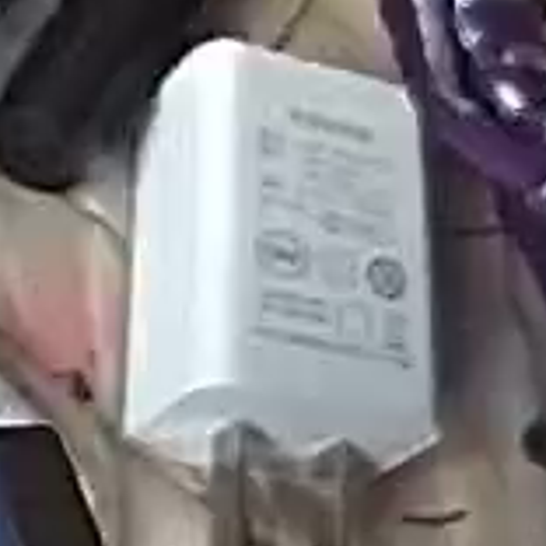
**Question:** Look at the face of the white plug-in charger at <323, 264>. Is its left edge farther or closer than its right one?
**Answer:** Closer

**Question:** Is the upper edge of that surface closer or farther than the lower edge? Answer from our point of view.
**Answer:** Farther

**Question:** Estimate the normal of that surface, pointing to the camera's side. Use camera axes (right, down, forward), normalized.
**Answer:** x=0.49, y=-0.39, z=-0.78

